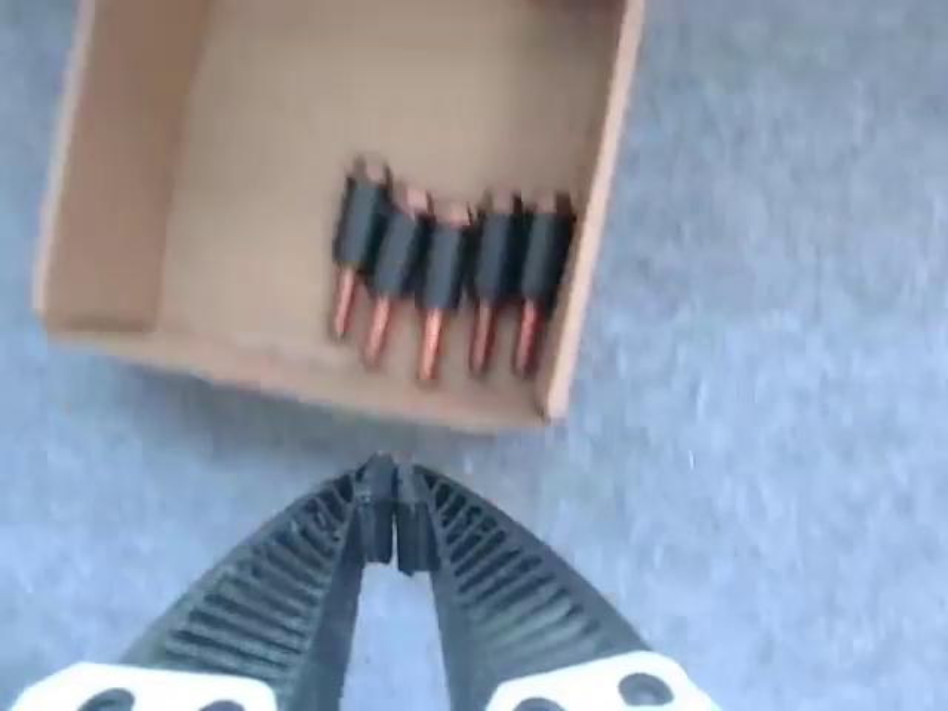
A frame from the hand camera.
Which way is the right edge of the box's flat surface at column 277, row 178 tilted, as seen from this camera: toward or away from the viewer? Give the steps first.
Normal (right, down, forward): (-0.11, -0.01, -0.99)
Result: toward

